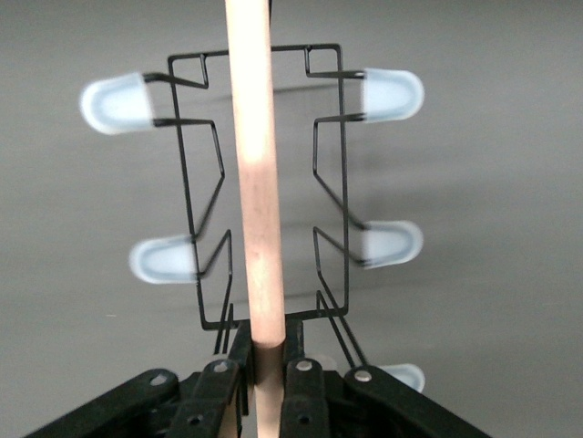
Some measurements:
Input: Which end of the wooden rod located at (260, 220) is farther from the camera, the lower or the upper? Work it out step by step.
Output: Ends: upper (247, 0); lower (273, 437)
Axis, lower to upper (right, down, forward): [-0.04, -0.98, -0.20]
Result: Lower
